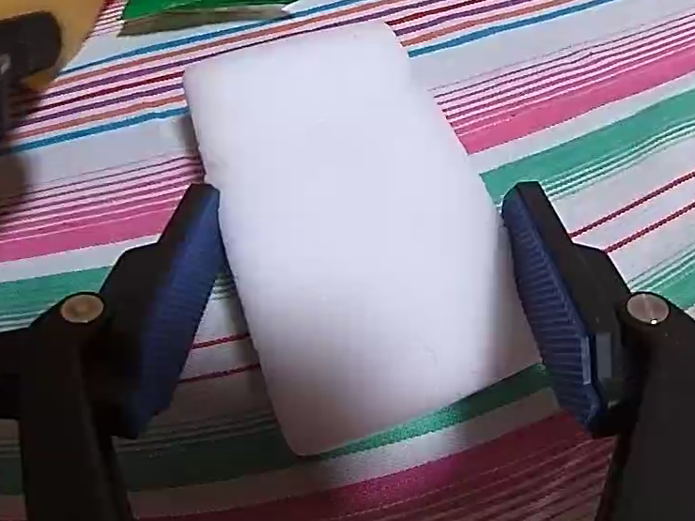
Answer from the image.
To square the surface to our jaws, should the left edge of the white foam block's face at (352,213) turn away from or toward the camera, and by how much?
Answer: 0°.
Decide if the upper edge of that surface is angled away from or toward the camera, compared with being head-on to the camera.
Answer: Away.
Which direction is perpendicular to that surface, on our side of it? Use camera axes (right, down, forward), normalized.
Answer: [-0.01, -0.35, -0.94]
